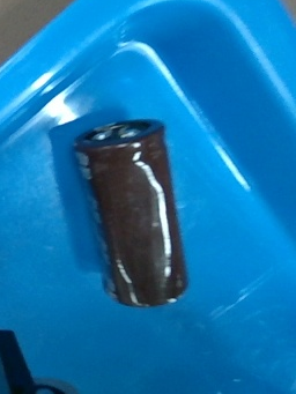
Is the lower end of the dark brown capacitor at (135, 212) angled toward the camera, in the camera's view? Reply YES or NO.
NO

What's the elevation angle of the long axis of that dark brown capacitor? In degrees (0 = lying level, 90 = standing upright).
2 deg

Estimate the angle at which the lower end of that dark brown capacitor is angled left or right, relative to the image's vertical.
9 deg right

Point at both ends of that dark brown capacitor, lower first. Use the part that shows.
(150, 305) and (121, 123)

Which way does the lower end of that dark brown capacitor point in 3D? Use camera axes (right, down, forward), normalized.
[0.12, 0.92, 0.38]

